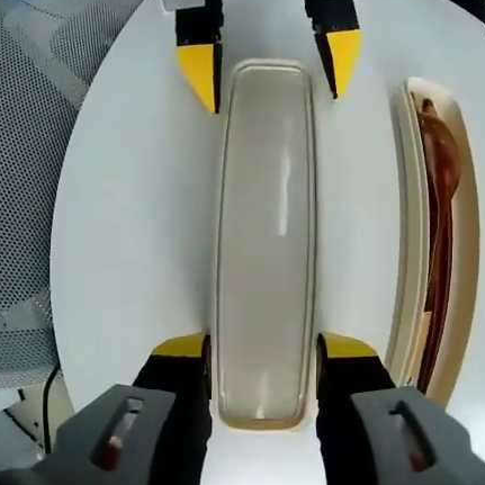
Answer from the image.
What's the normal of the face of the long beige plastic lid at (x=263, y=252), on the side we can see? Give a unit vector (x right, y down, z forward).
x=-0.09, y=-0.07, z=-0.99
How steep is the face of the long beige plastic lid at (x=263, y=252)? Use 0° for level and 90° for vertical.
1°
